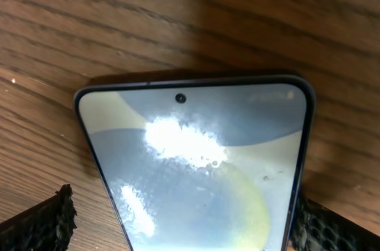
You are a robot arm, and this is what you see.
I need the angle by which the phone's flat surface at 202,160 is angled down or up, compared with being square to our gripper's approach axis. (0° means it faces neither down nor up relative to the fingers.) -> 3 deg down
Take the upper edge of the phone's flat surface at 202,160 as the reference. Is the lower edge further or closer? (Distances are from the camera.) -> further
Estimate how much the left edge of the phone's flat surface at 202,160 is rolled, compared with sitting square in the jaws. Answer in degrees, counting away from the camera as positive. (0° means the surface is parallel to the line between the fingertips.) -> 7
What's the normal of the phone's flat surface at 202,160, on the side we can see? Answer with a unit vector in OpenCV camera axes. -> [-0.11, 0.48, -0.87]
